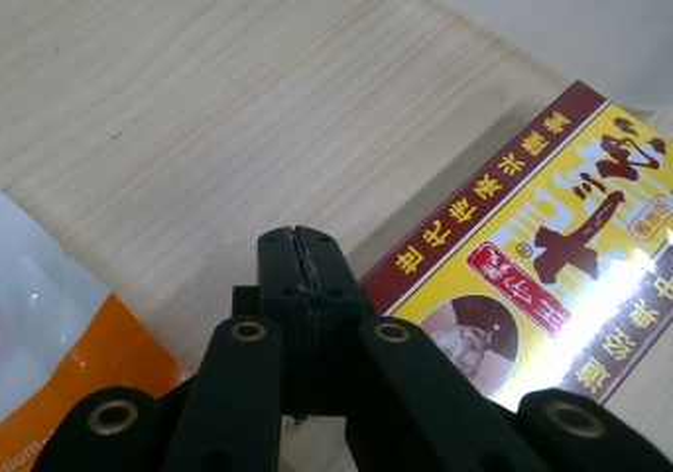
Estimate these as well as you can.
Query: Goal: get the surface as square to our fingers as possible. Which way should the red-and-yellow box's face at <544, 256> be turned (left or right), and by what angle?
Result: turn it right by 3 deg
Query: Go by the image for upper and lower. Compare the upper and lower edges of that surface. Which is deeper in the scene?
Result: upper
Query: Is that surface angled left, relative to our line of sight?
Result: no
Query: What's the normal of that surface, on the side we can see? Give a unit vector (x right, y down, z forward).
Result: x=0.14, y=-0.34, z=-0.93
